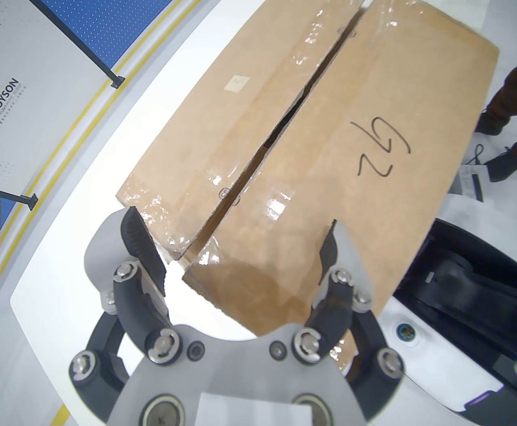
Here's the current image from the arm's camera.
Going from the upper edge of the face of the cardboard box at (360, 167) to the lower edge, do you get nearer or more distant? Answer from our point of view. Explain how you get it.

Normal (right, down, forward): [-0.07, -0.17, -0.98]
Result: Nearer.

